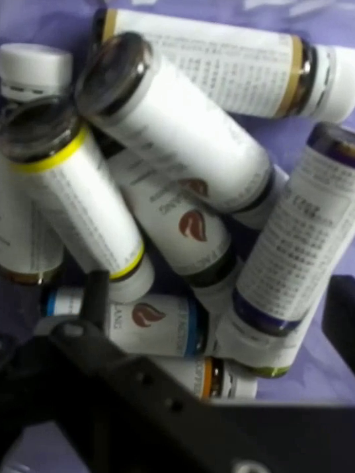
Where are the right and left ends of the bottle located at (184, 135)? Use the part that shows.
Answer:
(275, 212) and (92, 56)
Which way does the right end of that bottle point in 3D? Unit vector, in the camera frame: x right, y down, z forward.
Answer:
[0.63, 0.41, 0.66]
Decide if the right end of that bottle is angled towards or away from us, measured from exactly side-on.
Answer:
away
